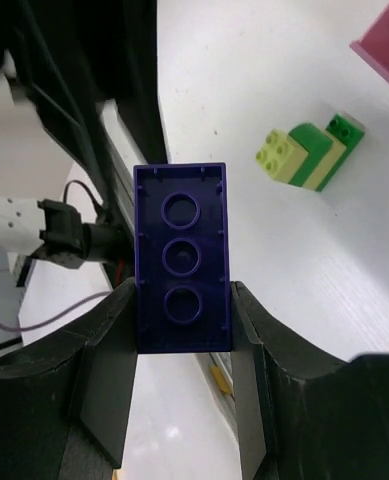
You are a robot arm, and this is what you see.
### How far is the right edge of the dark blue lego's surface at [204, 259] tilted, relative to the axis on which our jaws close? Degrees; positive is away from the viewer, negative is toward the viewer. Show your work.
Normal (right, down, forward): (-0.04, -0.11, -0.99)
Line between the fingertips: (1.00, 0.00, -0.02)
Result: -1

